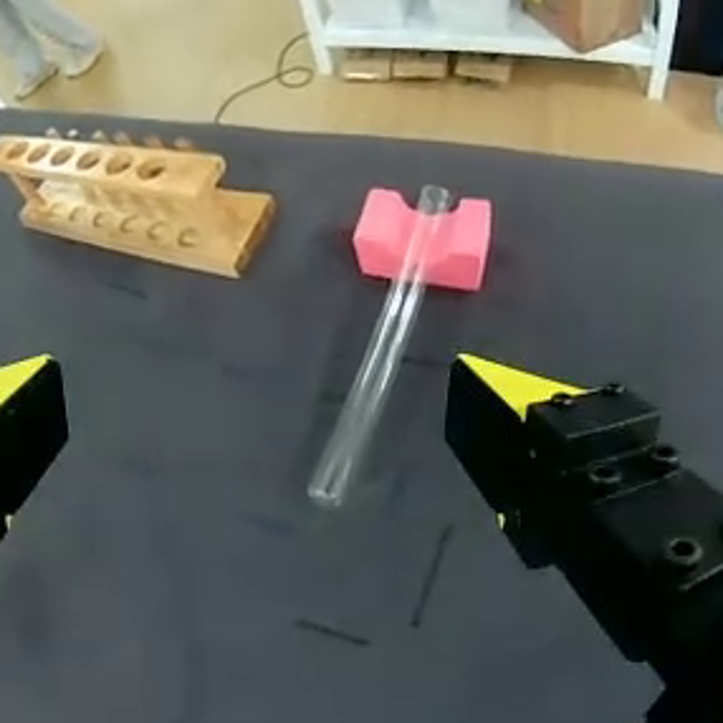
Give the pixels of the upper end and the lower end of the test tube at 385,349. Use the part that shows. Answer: 439,187 and 321,505
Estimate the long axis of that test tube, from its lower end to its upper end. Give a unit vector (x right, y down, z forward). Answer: [0.34, -0.93, 0.15]
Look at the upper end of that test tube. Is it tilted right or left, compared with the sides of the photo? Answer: right
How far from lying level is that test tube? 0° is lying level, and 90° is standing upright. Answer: 12 degrees
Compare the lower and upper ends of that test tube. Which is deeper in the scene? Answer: the upper end
